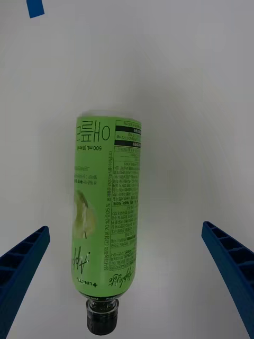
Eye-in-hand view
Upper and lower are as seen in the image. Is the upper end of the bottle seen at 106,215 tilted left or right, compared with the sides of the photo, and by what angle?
right by 3°
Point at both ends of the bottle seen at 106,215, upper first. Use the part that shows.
111,116 and 100,335
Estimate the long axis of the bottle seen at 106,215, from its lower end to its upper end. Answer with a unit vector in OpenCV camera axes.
(0.05, -1.00, 0.00)
